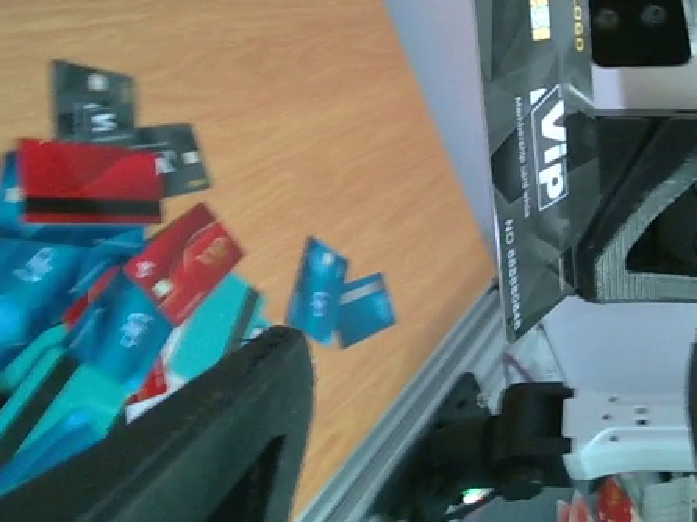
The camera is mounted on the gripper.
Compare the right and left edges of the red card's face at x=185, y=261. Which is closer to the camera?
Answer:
Left
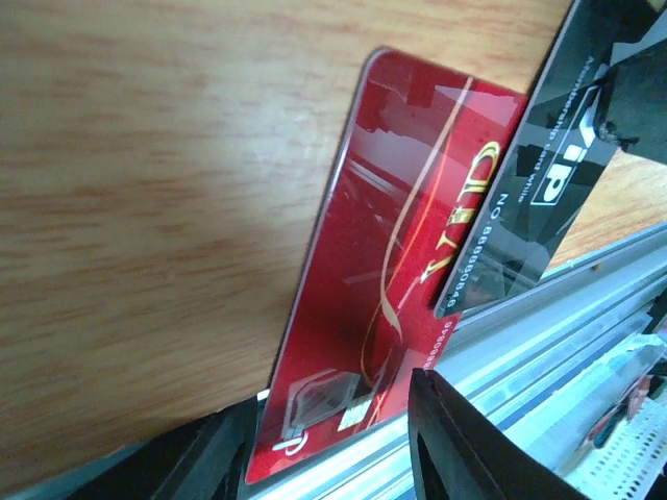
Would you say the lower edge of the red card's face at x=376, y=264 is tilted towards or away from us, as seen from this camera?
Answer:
Away
